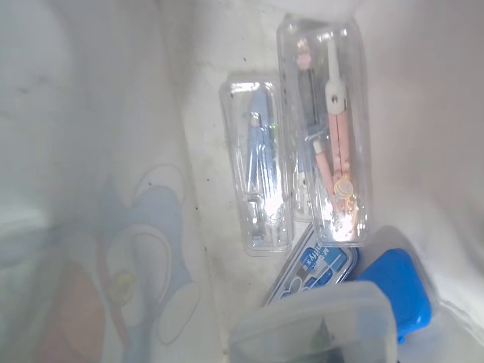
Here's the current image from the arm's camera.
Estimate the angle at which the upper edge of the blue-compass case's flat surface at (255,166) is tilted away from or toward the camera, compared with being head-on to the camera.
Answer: Toward the camera by 18 degrees.
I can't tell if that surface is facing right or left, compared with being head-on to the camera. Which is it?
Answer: Left.
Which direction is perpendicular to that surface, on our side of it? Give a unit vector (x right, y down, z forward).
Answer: x=-0.31, y=0.35, z=-0.88
